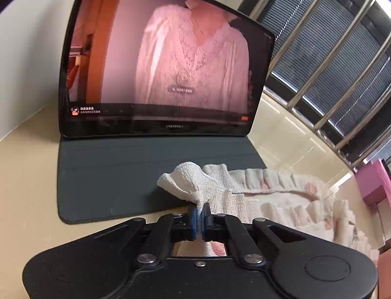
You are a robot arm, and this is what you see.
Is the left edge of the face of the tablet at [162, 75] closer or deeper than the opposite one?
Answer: Closer.
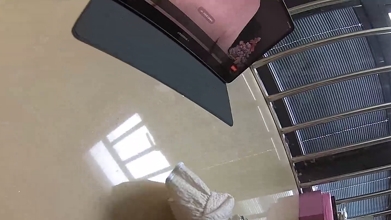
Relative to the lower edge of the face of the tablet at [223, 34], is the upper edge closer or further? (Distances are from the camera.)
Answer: Closer.
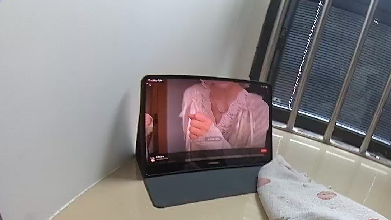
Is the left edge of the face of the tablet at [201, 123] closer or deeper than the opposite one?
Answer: Closer.
